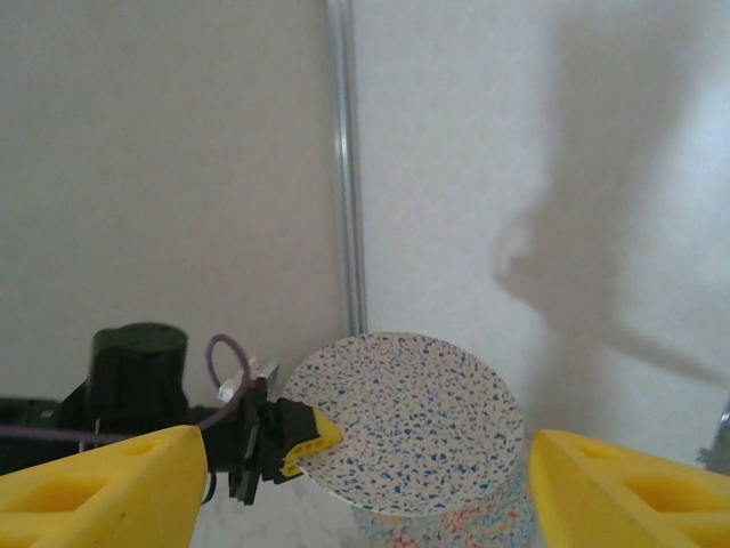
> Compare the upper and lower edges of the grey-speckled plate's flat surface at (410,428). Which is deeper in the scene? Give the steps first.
Normal (right, down, forward): [0.03, -0.88, -0.48]
Result: the upper edge
